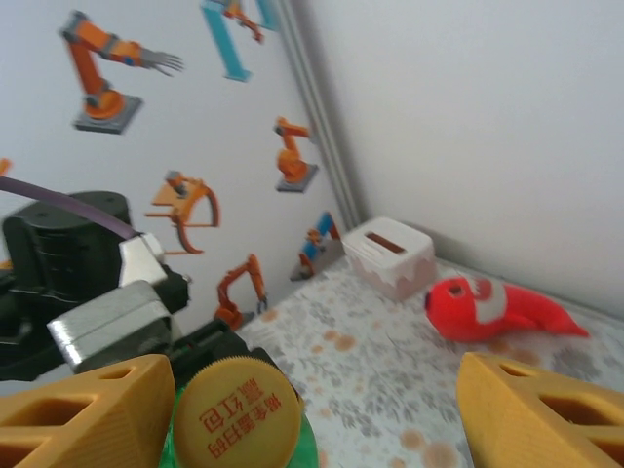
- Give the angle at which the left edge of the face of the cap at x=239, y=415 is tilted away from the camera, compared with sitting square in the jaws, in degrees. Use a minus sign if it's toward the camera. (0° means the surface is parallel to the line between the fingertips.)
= -20
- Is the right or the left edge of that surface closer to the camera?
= The left edge.
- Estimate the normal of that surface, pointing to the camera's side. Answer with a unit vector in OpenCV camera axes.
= x=0.33, y=-0.35, z=-0.87
